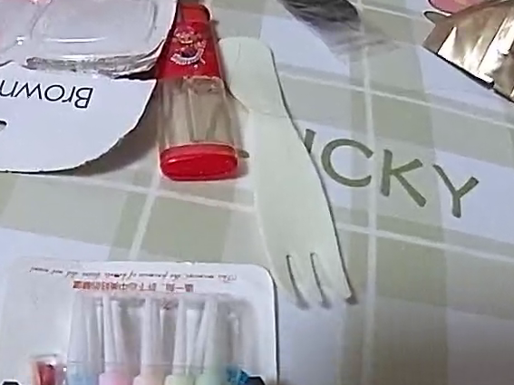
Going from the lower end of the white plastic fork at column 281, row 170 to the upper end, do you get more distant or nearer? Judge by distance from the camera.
more distant
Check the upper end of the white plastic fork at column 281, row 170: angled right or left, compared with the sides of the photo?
left
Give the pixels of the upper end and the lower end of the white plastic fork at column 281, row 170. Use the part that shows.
column 237, row 34 and column 318, row 309
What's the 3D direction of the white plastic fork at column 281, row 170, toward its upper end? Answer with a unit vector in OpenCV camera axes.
x=-0.19, y=-0.79, z=0.59
